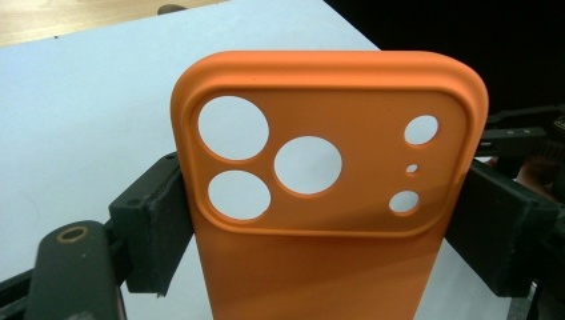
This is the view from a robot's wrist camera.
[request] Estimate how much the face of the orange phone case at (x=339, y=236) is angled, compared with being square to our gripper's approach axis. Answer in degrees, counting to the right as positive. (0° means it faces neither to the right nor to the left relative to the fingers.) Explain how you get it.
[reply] Normal (right, down, forward): x=-0.03, y=0.44, z=-0.90
Fingers: x=0.00, y=-0.30, z=0.95
Result: -2
